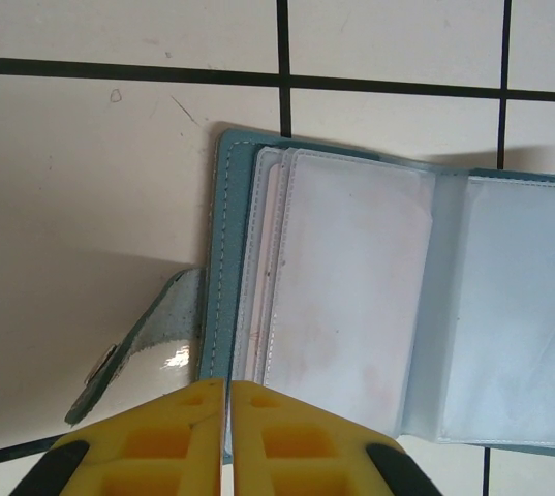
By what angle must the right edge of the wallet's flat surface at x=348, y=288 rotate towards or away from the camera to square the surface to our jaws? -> Turn it 18° towards the camera.
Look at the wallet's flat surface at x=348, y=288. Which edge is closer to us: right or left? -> Left.
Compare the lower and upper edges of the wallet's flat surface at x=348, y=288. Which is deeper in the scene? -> Lower.
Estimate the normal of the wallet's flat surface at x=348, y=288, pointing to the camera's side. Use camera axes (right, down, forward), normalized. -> x=0.43, y=0.11, z=-0.90
